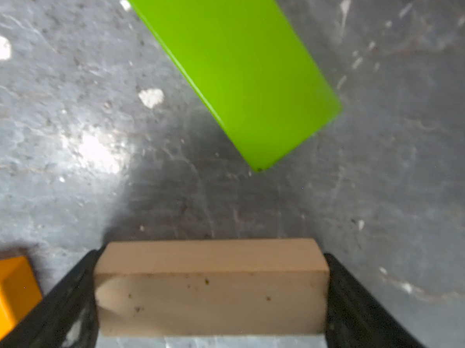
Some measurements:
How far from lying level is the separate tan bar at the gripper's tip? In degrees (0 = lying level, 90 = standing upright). 0°
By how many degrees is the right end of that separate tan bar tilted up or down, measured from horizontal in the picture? 1° up
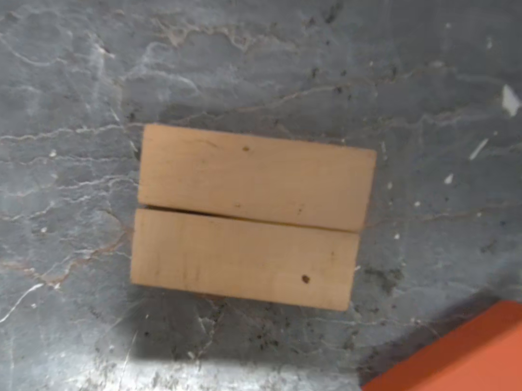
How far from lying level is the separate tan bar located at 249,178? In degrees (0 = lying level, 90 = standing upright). 0°
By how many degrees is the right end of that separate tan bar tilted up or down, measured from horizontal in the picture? 7° down
